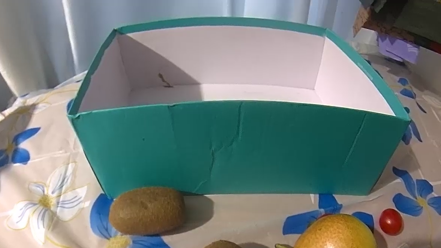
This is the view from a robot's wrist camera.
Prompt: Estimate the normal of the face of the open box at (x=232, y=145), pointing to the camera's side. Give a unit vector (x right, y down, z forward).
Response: x=0.09, y=0.63, z=-0.77

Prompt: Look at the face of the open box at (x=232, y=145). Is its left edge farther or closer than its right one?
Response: Closer

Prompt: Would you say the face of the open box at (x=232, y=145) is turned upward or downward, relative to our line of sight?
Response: Downward

